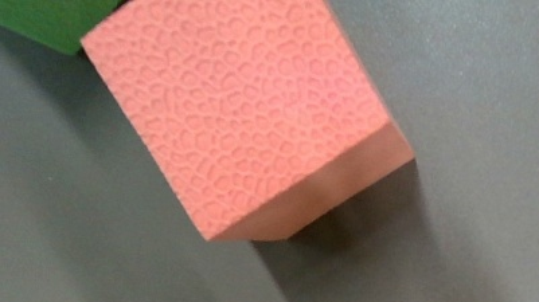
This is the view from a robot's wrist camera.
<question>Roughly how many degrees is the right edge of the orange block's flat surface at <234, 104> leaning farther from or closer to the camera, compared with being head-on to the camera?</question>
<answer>closer to the camera by 25°</answer>
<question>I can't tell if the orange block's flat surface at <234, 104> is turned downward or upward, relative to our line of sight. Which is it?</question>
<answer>upward</answer>
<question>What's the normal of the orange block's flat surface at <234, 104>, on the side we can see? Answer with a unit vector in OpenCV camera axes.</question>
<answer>(-0.37, -0.13, -0.92)</answer>
